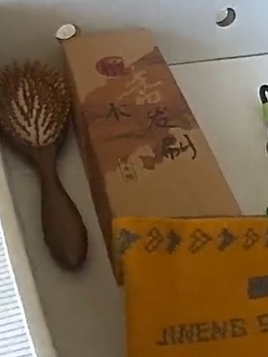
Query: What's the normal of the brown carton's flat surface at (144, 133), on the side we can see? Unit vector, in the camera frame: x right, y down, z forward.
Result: x=0.04, y=-0.68, z=-0.73
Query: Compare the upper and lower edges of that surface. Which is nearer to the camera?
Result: the lower edge
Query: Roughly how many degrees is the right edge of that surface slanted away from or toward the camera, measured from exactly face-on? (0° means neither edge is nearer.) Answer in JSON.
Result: {"direction": "away", "degrees": 5}
